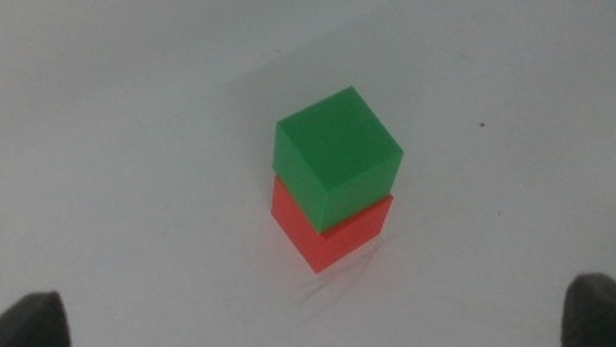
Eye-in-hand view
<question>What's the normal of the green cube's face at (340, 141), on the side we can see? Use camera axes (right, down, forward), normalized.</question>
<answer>[0.09, -0.44, -0.89]</answer>
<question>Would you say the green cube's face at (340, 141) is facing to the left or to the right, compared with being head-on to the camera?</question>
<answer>To the right</answer>
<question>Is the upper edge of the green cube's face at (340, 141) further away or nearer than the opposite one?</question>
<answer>Further away</answer>
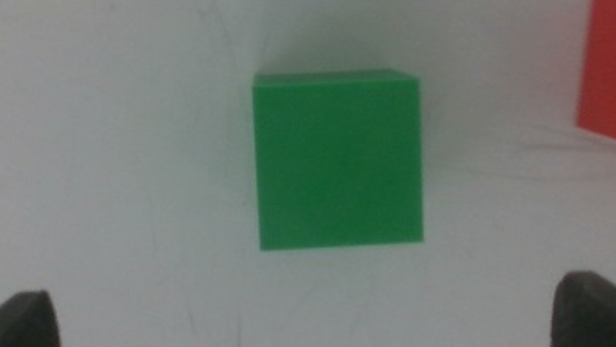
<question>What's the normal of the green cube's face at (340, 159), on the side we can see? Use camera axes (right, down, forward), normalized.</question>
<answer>[0.04, 0.19, -0.98]</answer>
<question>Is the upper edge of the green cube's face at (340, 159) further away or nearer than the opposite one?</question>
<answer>Nearer</answer>
